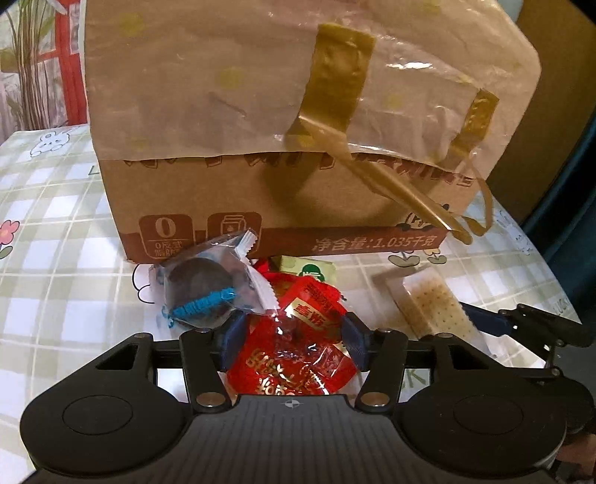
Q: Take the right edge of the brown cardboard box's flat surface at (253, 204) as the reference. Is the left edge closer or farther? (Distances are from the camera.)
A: Closer.
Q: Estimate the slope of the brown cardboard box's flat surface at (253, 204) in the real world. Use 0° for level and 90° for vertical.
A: 90°.
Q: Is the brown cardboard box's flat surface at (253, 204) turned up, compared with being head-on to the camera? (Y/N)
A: N
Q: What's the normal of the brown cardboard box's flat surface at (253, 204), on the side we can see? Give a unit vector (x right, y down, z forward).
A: (0.23, 0.75, -0.61)
